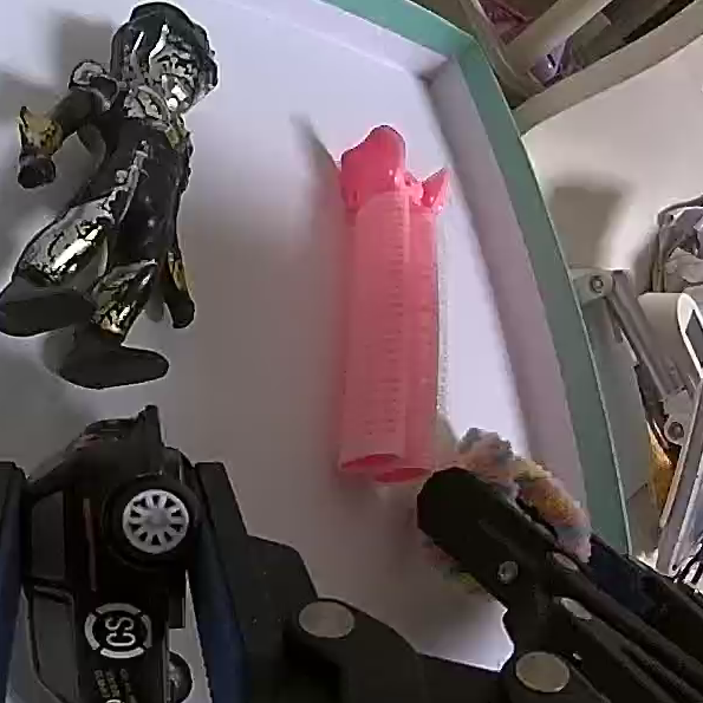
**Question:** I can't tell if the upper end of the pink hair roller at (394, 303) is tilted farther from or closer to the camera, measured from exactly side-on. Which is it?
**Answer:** Farther from the camera.

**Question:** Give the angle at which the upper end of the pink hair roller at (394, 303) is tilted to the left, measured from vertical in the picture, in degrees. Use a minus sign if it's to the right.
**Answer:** -1

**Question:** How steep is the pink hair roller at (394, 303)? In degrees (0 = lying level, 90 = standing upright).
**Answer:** 1°.

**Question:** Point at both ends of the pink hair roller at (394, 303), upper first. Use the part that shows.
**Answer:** (392, 125) and (385, 481)

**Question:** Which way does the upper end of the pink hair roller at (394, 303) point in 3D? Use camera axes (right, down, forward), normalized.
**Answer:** [0.06, -0.88, 0.48]

